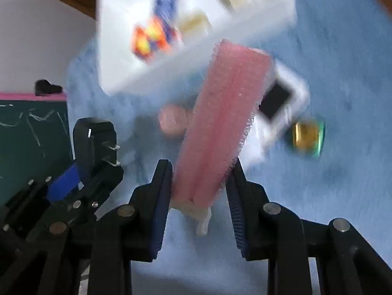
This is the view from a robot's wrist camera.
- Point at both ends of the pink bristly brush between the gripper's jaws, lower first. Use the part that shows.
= 180,227 and 247,46
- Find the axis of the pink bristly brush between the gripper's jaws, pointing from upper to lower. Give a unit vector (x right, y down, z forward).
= [-0.30, 0.87, 0.39]
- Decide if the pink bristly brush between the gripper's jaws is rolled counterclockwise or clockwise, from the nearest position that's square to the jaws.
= CW
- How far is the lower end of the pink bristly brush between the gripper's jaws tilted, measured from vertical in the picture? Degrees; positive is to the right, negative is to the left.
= -20
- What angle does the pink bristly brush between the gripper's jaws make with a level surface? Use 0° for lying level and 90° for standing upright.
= 12 degrees
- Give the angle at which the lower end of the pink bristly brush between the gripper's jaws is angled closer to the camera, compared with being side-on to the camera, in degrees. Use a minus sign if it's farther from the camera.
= -23
